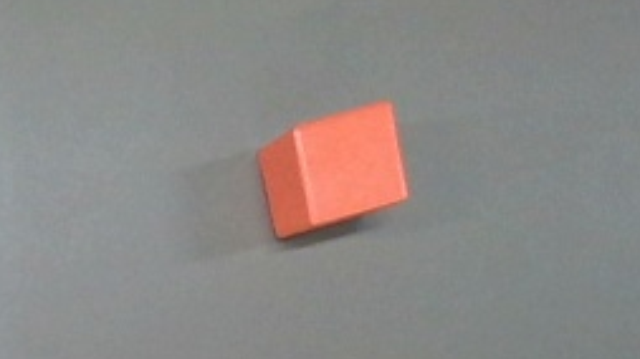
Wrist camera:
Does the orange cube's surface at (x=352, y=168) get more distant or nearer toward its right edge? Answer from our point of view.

More distant.

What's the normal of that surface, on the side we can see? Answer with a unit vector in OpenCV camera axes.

(0.35, -0.14, -0.93)

